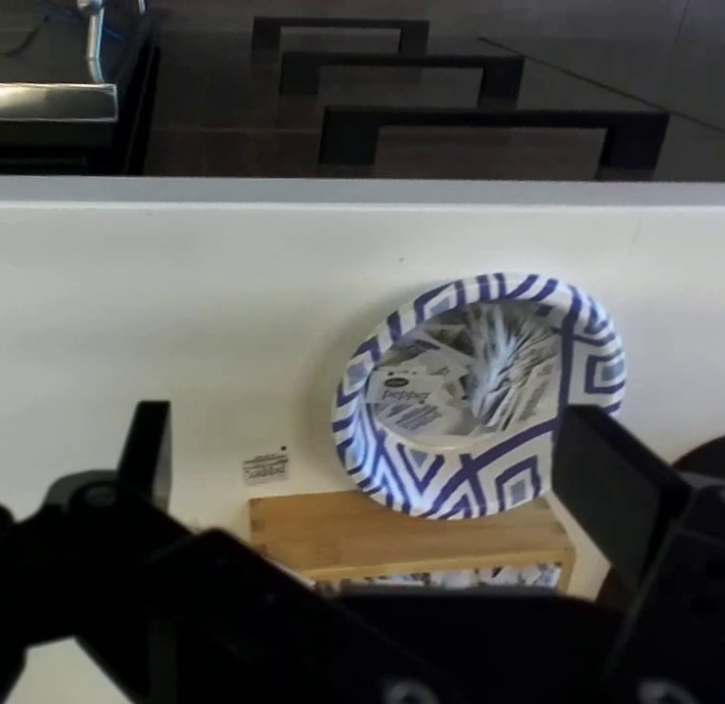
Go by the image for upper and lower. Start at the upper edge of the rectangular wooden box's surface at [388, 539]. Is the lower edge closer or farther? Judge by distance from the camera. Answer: Closer.
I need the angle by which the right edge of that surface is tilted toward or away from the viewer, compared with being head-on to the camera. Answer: Away from the viewer by 6°.
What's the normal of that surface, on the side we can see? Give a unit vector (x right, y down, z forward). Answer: x=0.04, y=-0.85, z=-0.52
